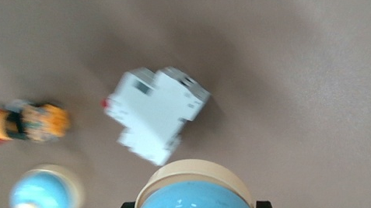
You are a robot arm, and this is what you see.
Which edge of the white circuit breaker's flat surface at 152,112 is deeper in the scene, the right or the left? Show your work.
Normal (right, down, forward): [-0.26, 0.23, -0.94]
Result: Left.
